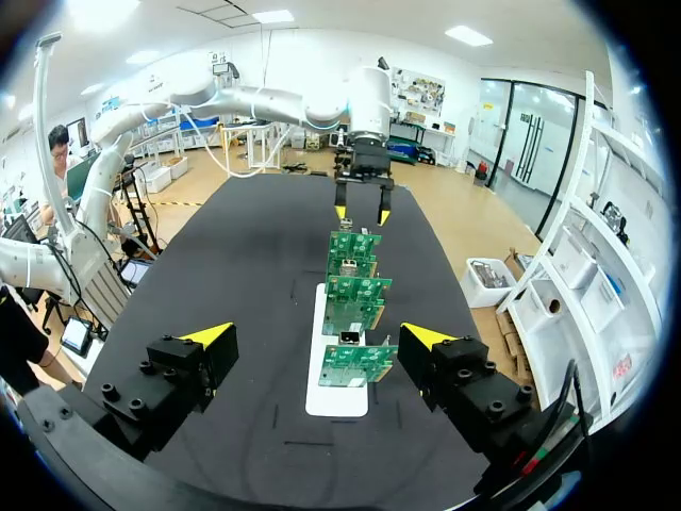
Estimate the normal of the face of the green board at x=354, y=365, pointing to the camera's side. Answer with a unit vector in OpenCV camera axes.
x=0.02, y=0.64, z=-0.77
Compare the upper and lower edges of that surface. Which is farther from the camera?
Lower.
